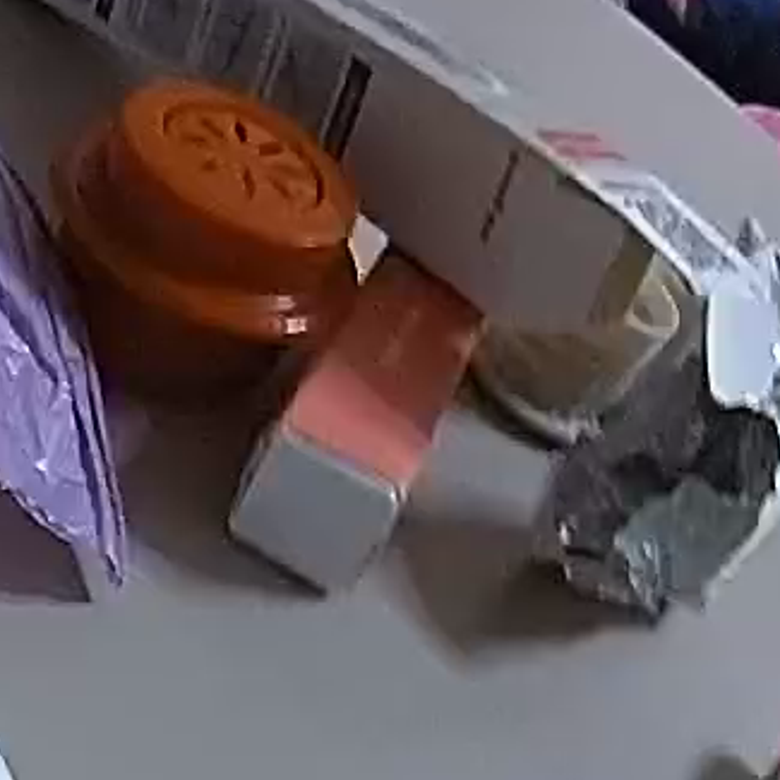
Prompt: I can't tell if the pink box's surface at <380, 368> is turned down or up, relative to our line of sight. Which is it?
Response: Up.

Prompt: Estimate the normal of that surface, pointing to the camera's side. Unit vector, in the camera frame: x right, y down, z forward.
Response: (0.47, -0.68, -0.56)

